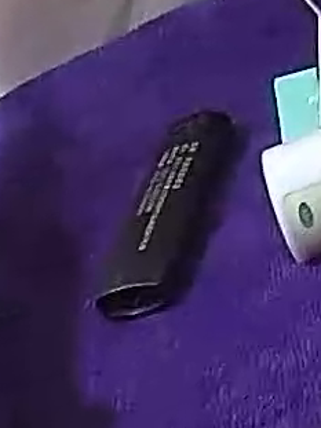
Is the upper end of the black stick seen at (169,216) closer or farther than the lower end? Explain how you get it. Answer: Ends: upper (214,109); lower (130,326)
Axis, lower to upper (right, down, forward): x=0.23, y=-0.62, z=0.75
Result: Farther
